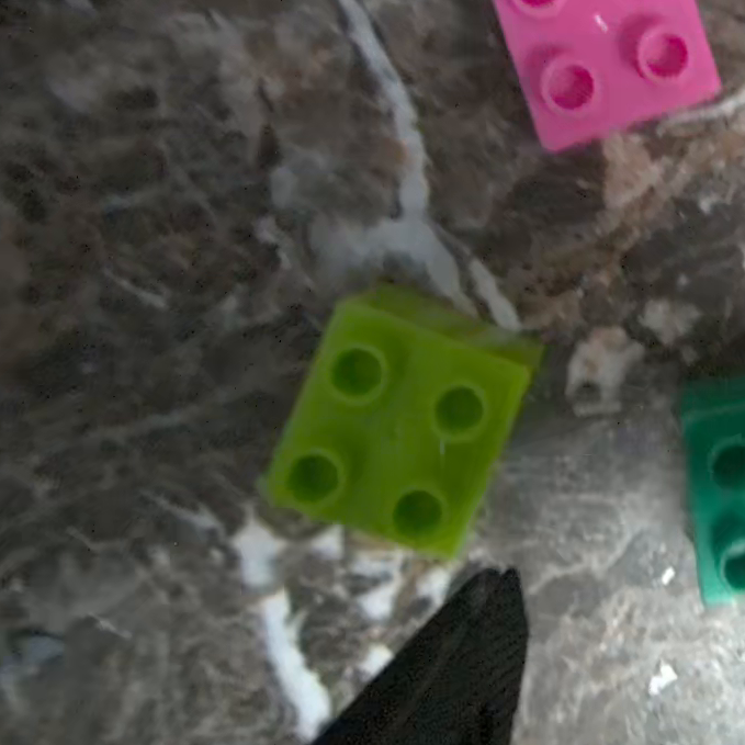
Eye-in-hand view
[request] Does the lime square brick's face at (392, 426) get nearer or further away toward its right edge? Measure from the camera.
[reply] nearer
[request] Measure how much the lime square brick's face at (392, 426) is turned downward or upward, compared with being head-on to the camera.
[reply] 14 degrees downward
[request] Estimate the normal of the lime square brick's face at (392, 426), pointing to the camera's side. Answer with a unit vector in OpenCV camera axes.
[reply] x=-0.26, y=0.17, z=-0.95
